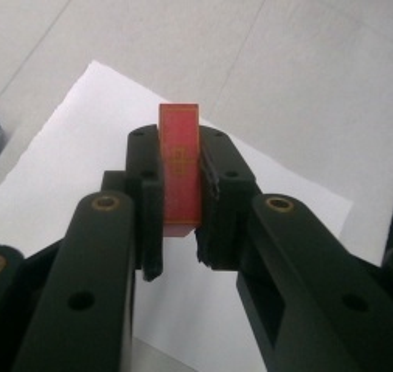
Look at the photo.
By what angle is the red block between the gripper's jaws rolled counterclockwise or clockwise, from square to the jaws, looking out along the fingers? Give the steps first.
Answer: Ends: upper <177, 103>; lower <184, 236>
Axis, lower to upper (right, down, forward): (-0.05, -0.99, 0.14)
Fingers: (-0.13, -0.30, 0.95)
Result: CCW by 2°
